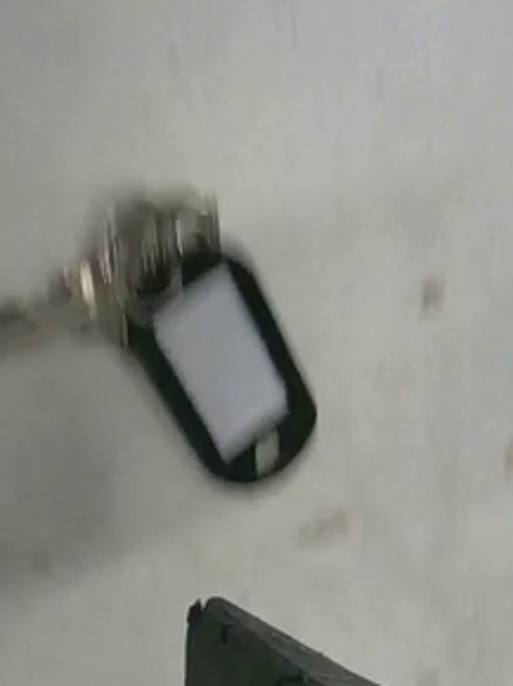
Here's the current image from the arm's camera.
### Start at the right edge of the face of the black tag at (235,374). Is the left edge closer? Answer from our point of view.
Yes

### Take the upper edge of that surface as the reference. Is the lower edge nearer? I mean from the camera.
No

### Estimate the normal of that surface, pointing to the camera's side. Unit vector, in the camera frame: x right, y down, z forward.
[0.49, 0.35, -0.80]

